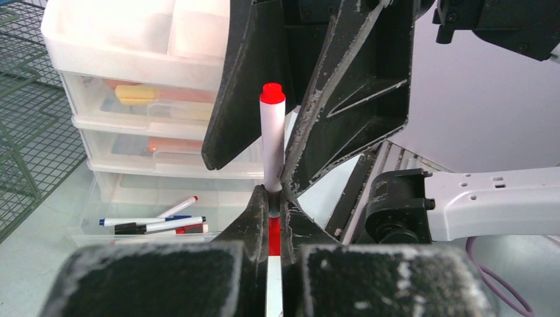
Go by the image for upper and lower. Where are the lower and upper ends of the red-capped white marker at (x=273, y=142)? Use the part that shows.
(x=273, y=199) and (x=273, y=83)
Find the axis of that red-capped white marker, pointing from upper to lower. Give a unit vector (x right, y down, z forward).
[-0.02, 0.83, 0.56]
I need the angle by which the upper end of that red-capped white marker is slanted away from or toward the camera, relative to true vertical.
8 deg away.
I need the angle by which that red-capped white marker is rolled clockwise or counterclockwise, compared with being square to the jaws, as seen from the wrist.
2 deg clockwise.
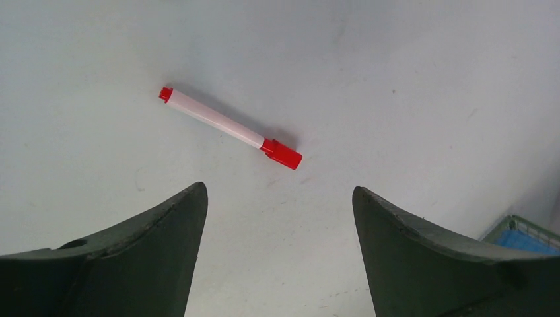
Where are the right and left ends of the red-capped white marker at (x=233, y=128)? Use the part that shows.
(x=299, y=163) and (x=160, y=91)
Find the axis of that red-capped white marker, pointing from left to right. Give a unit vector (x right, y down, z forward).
[0.78, 0.39, 0.49]
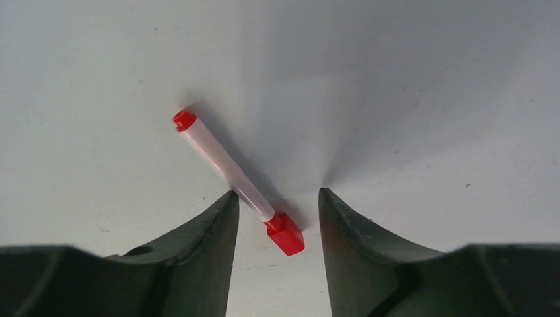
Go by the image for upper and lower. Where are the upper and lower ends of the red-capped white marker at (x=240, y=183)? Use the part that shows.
(x=177, y=112) and (x=301, y=251)
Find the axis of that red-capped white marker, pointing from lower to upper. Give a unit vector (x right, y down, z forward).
[-0.52, -0.70, -0.49]
